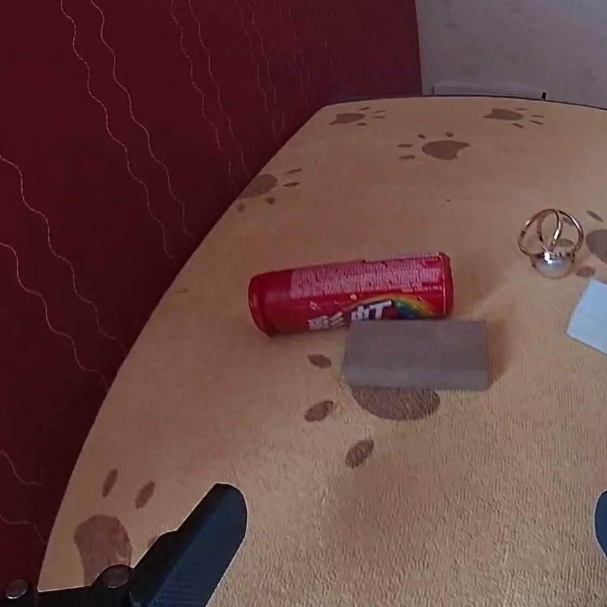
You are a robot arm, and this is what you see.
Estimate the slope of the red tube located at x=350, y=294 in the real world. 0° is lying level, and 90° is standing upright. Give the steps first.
Ends: left x=248, y=308; right x=453, y=285
Axis, right to left (right, down, forward): [-0.95, 0.11, 0.30]
Up: [-0.26, -0.71, -0.66]
Result: 2 degrees
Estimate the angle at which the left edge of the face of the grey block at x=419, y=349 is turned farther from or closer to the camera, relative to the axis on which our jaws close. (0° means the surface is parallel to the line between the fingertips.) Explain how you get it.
Normal (right, down, forward): [-0.29, -0.65, -0.70]
Line between the fingertips: [0.97, -0.01, -0.26]
Result: Farther by 5 degrees
